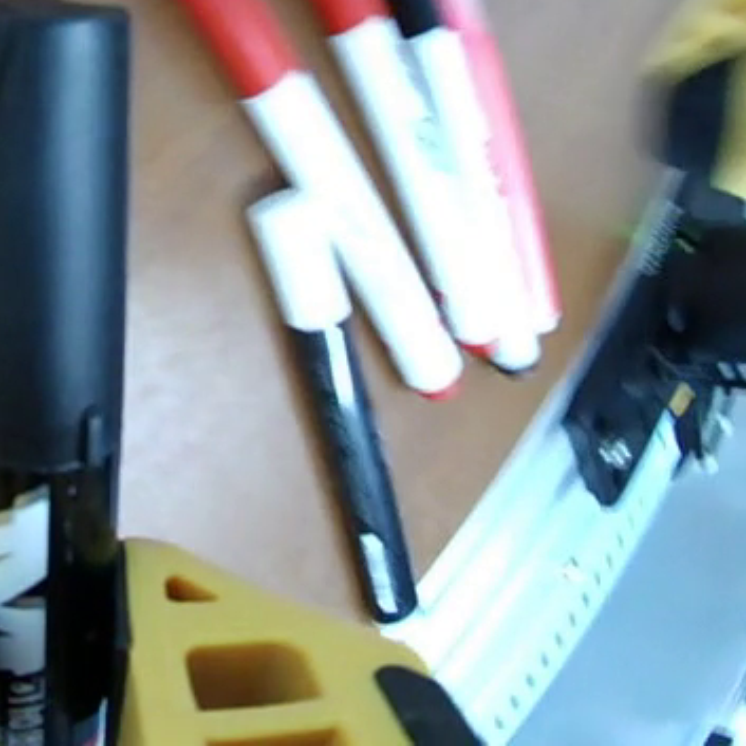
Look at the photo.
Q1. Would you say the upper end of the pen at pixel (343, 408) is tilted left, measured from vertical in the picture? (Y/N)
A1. Y

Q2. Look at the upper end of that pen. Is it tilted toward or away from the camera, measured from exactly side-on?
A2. Toward the camera

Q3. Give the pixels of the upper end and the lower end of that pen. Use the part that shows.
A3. (278, 193) and (397, 620)

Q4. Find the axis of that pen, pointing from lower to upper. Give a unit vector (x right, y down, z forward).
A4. x=-0.25, y=-0.86, z=-0.44

